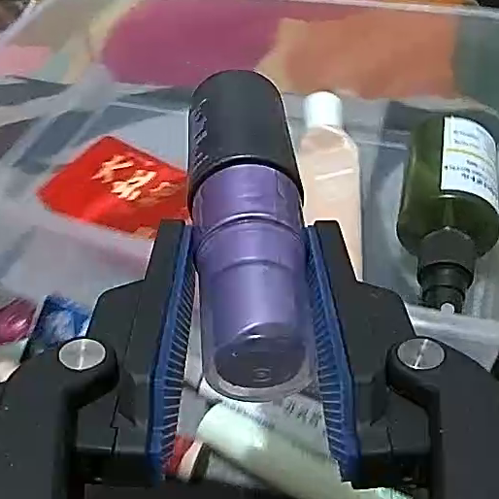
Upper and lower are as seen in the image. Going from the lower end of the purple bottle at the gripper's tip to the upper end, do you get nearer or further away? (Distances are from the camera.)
further away
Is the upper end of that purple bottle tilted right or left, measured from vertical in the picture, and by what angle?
6 deg left
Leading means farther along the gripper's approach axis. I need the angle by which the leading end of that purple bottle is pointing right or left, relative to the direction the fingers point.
5 deg left
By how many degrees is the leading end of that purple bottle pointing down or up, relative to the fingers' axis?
29 deg up
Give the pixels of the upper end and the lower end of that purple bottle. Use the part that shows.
(230, 71) and (262, 401)
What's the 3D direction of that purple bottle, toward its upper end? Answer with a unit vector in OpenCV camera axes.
[-0.09, -0.86, 0.51]
